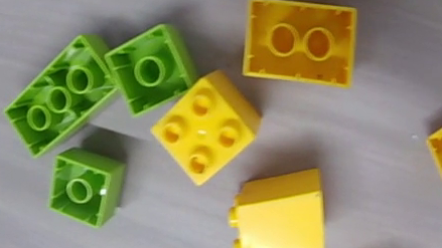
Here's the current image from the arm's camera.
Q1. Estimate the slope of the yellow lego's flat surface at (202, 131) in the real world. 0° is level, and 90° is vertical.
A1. 4 deg

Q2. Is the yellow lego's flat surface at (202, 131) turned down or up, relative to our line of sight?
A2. down

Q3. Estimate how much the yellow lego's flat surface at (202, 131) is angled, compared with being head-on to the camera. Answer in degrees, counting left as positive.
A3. 9

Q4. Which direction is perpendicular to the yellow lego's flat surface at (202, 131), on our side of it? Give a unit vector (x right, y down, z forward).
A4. x=-0.11, y=0.18, z=-0.98

